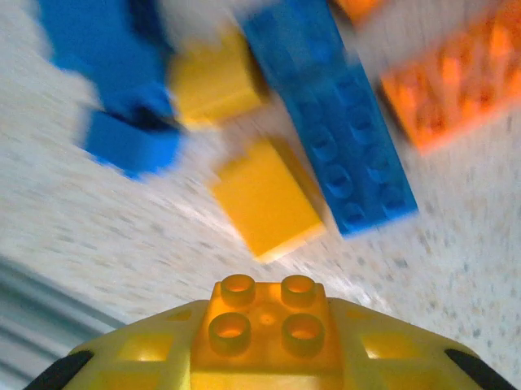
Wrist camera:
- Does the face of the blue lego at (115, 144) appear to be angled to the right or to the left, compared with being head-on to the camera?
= left
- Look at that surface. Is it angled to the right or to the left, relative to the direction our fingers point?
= left
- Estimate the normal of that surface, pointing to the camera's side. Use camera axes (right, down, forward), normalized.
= (-0.26, 0.22, -0.94)
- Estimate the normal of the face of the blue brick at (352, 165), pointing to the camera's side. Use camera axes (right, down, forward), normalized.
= (-0.20, 0.22, -0.96)
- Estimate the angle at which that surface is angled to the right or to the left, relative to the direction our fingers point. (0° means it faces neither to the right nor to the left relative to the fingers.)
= 11° left
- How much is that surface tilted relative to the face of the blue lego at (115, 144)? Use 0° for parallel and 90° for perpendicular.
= 3°
